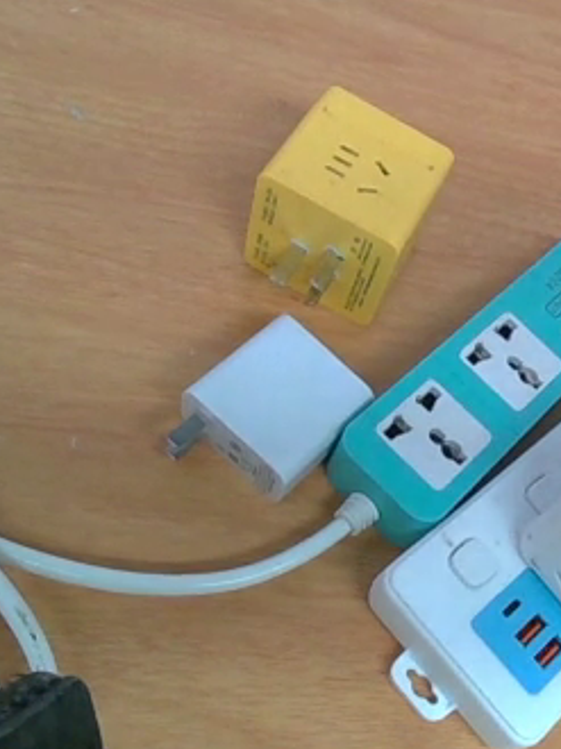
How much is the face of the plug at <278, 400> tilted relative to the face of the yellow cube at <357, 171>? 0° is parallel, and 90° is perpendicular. 1°
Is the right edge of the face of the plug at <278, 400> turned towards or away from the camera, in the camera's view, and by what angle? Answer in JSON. {"direction": "away", "degrees": 7}
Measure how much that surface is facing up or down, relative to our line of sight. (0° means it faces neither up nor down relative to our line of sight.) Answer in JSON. {"direction": "up", "degrees": 26}
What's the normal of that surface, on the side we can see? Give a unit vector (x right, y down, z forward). x=0.12, y=-0.46, z=-0.88
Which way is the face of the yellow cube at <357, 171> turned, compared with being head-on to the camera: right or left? right
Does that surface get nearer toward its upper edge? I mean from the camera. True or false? false
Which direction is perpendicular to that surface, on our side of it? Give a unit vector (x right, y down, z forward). x=0.14, y=-0.46, z=-0.88
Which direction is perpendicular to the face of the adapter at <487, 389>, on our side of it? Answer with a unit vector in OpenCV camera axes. x=0.14, y=-0.46, z=-0.88
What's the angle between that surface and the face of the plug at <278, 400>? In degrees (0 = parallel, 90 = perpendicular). 1°
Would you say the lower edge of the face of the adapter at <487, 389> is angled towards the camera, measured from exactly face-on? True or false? true
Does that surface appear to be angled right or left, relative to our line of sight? right
